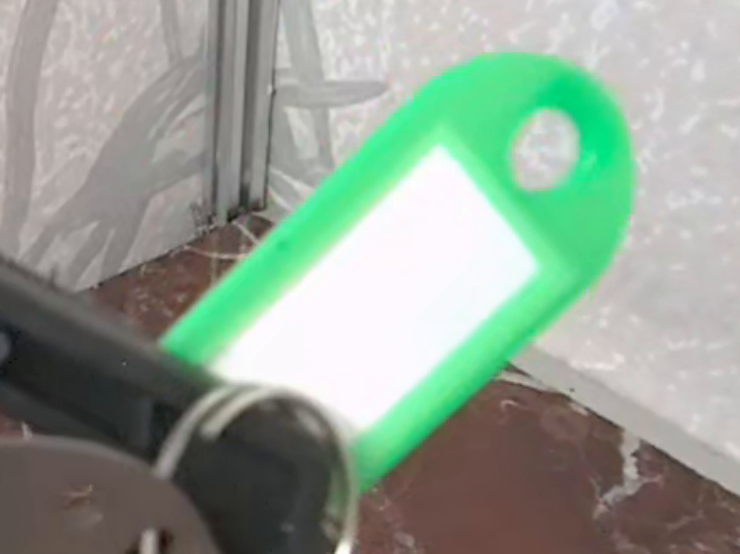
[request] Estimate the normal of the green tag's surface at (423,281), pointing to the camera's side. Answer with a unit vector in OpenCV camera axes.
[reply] [0.24, 0.08, -0.97]
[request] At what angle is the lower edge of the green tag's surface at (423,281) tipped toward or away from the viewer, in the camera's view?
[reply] away from the viewer by 5°
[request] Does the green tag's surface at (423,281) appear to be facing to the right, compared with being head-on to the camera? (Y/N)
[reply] Y
